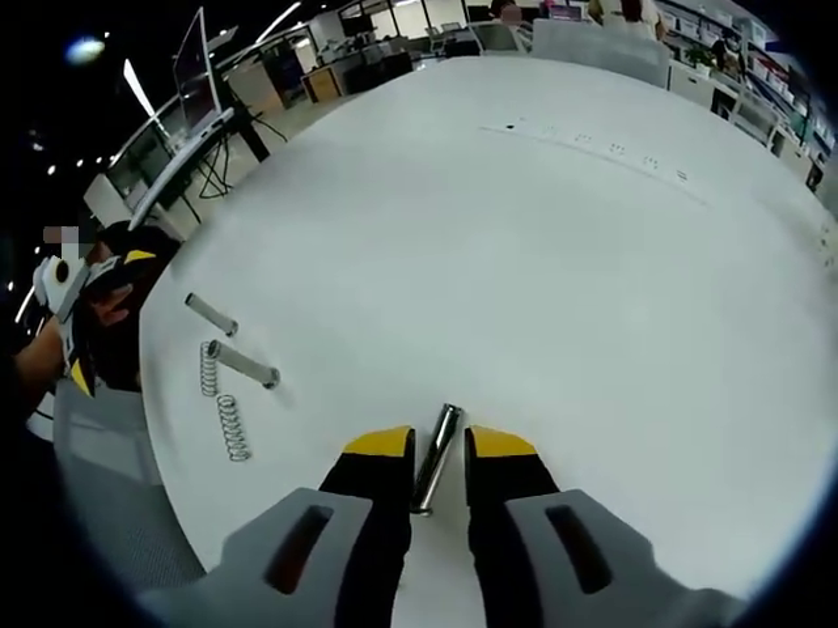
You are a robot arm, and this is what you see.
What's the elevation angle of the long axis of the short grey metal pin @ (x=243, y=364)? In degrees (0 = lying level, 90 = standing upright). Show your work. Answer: Ends: right (x=278, y=381); left (x=209, y=346)
Axis, left to right (right, down, forward): x=0.26, y=0.46, z=0.85
Up: x=-0.27, y=-0.49, z=-0.83
Result: 88°
